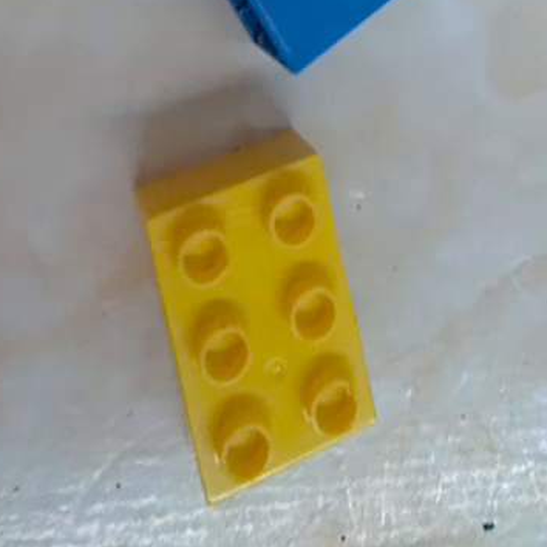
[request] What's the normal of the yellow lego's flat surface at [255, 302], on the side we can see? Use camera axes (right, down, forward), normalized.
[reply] (0.23, 0.31, -0.92)
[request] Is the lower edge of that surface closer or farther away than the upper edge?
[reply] farther away
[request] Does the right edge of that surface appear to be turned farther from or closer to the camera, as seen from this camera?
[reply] farther
